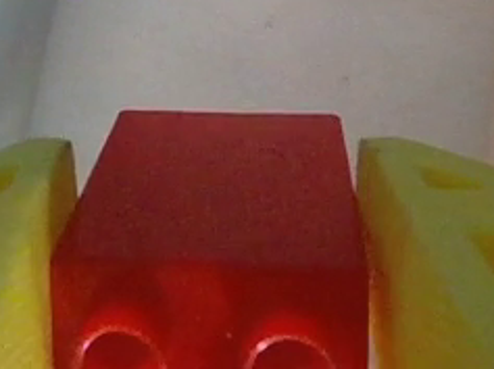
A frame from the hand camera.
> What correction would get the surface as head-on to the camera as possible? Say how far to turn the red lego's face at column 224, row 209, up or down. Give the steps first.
Normal (right, down, forward): (0.03, -0.87, -0.49)
Result: Turn it down by 59 degrees.
